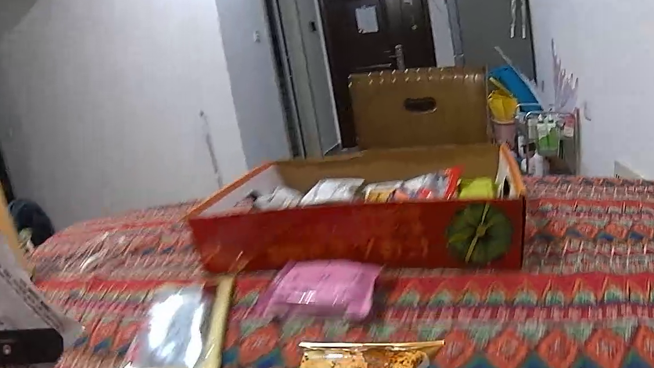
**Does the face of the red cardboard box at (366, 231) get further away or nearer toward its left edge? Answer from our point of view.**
further away

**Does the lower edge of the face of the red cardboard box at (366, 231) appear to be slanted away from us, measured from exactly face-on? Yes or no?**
yes

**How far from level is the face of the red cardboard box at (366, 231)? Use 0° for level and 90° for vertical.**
88 degrees

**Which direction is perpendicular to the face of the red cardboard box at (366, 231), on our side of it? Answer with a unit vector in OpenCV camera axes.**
(-0.29, 0.32, -0.90)

